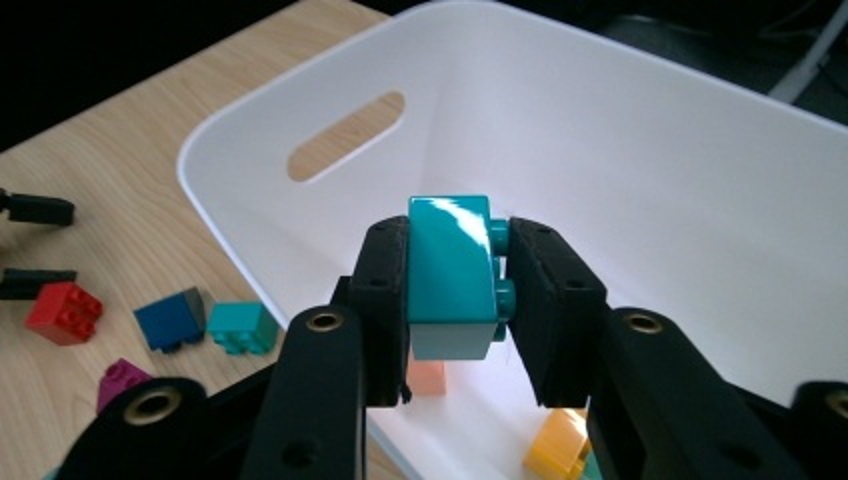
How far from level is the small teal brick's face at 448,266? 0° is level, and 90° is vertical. 7 deg
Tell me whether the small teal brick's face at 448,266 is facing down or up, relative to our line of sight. up
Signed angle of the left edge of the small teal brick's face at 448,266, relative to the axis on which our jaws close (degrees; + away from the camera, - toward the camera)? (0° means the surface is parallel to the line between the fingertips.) 4
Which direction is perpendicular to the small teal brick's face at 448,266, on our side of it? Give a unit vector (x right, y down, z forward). (-0.06, -0.51, -0.86)
